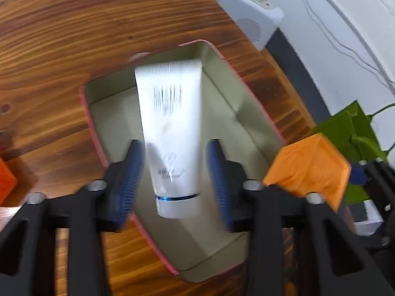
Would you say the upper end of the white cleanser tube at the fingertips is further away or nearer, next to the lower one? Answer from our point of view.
Nearer.
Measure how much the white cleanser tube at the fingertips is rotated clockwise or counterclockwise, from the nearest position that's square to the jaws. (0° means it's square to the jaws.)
Counterclockwise by 4 degrees.
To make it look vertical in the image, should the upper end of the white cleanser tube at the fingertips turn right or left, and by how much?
Turn it right by 4 degrees.
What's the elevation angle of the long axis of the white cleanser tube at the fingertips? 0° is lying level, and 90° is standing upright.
34 degrees.
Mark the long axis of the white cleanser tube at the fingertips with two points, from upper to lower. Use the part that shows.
(167, 61) and (179, 218)
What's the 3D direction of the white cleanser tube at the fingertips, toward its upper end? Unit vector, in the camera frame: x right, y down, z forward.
[-0.04, -0.94, -0.35]
